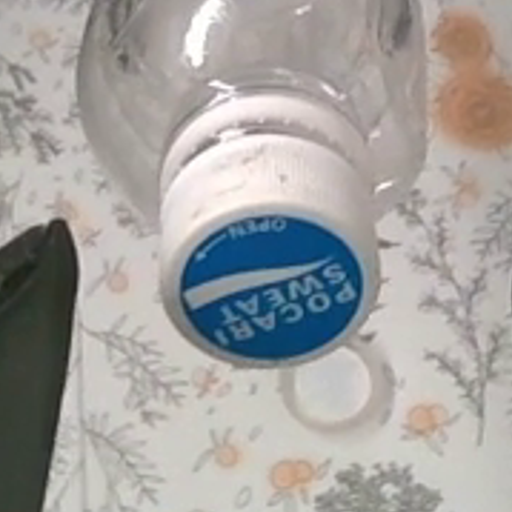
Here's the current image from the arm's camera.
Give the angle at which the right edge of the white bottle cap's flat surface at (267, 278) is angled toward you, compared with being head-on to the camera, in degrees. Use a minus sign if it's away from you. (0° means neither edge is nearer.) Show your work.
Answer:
Normal (right, down, forward): [0.02, 0.63, -0.77]
Result: -2
